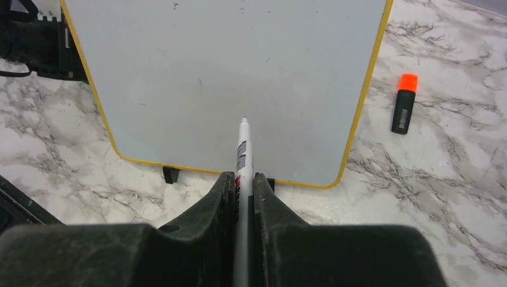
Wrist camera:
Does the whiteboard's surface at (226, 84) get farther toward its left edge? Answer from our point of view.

Yes

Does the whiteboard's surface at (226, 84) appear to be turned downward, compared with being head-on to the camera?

Yes

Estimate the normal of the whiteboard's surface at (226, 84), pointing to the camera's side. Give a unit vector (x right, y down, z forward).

[-0.18, 0.57, -0.80]

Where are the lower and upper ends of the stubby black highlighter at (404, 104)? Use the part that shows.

(398, 133) and (410, 73)

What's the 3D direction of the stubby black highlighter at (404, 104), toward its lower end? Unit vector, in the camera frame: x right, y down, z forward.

[-0.32, 0.92, -0.23]

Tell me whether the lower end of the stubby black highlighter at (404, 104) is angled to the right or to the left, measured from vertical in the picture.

Left

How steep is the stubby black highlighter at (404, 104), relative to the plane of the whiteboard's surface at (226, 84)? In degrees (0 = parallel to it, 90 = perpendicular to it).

50°

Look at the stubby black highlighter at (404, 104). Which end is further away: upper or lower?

Upper

